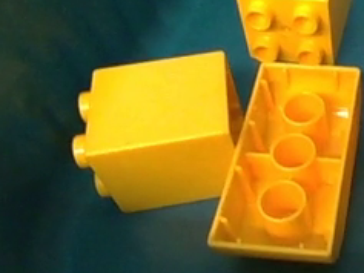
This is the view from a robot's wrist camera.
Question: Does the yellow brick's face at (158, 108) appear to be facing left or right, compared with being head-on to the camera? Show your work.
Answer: Normal (right, down, forward): (-0.22, -0.60, -0.77)
Result: Left.

